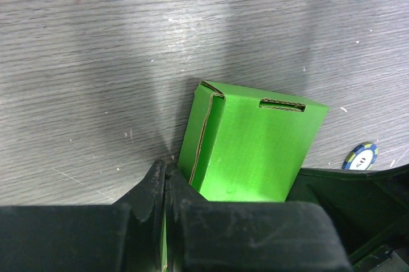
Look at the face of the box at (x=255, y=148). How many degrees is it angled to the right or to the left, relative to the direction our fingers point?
23 degrees to the right.
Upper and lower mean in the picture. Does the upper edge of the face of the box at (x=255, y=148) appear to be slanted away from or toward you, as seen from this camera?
Toward me.
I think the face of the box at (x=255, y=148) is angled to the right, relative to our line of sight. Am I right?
Yes.
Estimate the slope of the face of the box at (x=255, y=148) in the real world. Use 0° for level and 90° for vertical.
2 degrees.
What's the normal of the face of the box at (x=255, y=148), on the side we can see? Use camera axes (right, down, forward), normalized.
(0.48, 0.40, -0.78)
